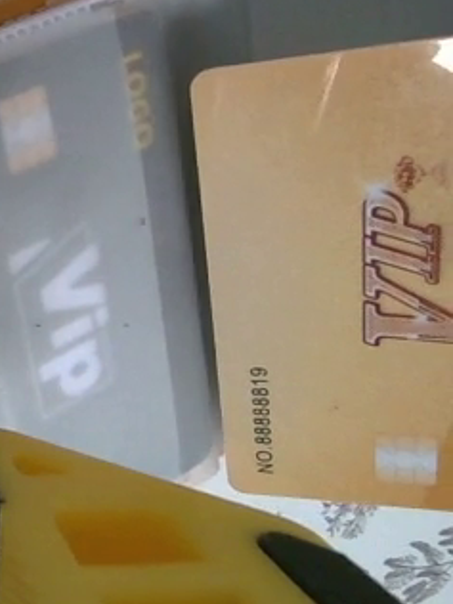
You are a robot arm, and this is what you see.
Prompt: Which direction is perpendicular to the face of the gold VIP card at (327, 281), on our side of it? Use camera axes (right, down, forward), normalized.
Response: x=0.01, y=0.52, z=-0.86

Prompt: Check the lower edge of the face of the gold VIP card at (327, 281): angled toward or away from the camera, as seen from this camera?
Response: away from the camera

